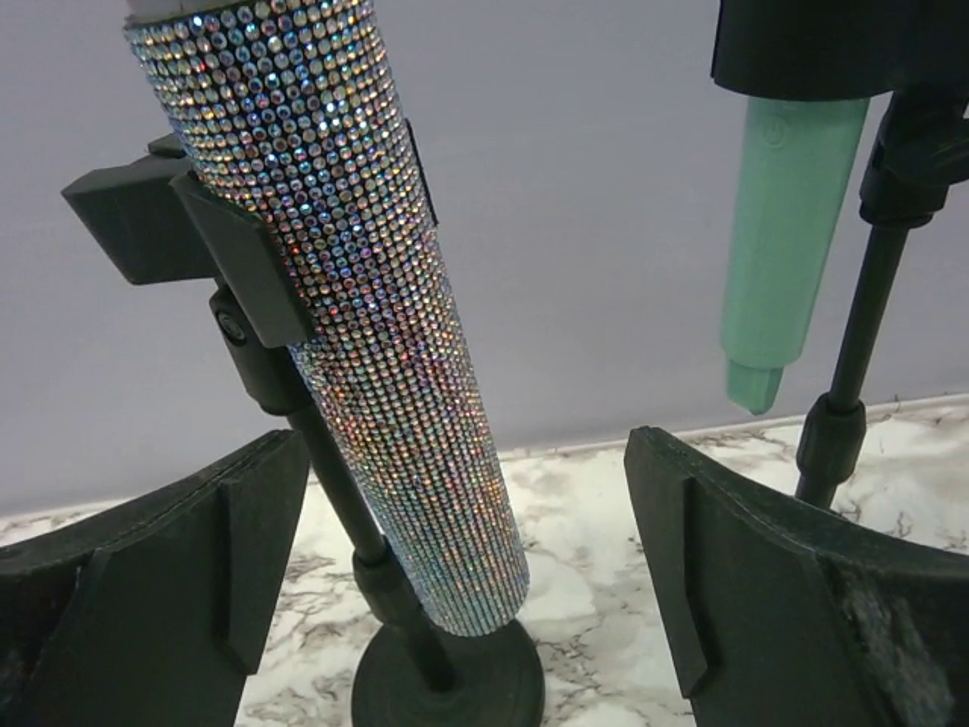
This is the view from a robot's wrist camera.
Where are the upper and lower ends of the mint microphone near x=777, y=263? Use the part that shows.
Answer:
x=810, y=98 and x=746, y=412
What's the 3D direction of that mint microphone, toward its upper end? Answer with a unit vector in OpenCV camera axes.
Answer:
x=-0.15, y=-0.75, z=-0.65
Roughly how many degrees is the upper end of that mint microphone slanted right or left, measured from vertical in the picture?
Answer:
right by 11°
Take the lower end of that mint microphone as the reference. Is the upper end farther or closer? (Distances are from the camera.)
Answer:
closer
